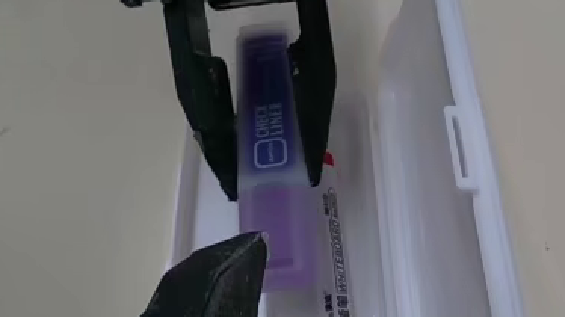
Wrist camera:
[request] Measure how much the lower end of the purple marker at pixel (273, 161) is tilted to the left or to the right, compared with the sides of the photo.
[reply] 9 deg right
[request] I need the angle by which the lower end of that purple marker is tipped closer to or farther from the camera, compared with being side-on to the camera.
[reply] 29 deg closer
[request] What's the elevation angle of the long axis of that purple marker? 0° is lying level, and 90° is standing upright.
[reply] 6 deg
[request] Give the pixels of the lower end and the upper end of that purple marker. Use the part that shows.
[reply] (293, 289) and (252, 29)
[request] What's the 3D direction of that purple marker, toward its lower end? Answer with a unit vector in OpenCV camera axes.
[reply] [0.14, 0.88, -0.46]
